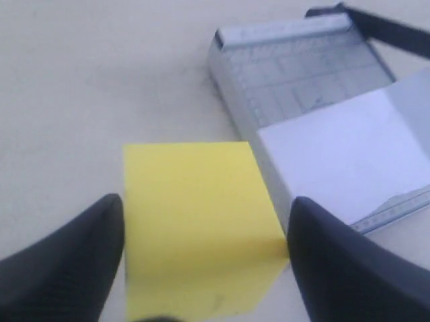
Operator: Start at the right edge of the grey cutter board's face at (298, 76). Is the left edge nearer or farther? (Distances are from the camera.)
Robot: nearer
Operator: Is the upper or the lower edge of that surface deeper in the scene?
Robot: upper
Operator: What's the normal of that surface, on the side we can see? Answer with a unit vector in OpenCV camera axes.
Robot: [0.21, -0.42, -0.88]
